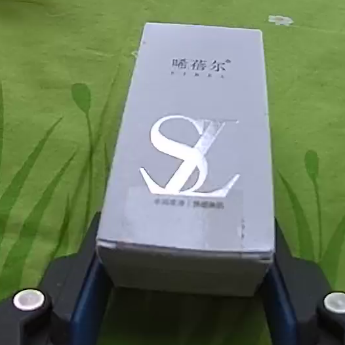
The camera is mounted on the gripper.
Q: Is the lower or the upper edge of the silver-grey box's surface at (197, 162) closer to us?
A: The lower edge
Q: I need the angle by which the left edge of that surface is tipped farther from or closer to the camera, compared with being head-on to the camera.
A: 0 degrees
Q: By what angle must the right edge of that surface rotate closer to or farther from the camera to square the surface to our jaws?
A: Turn it 1 degree farther from the camera
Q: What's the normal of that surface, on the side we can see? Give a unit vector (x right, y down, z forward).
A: [-0.05, -0.54, -0.84]
